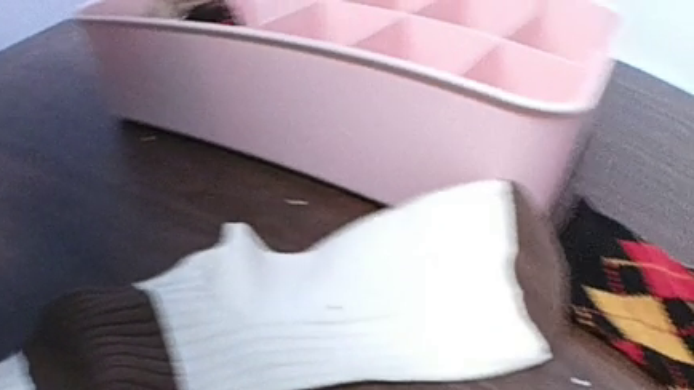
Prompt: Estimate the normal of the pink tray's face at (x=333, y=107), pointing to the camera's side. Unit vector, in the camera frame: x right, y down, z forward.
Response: x=-0.53, y=0.55, z=-0.64

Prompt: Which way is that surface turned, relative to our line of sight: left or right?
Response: left

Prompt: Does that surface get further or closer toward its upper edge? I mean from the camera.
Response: closer

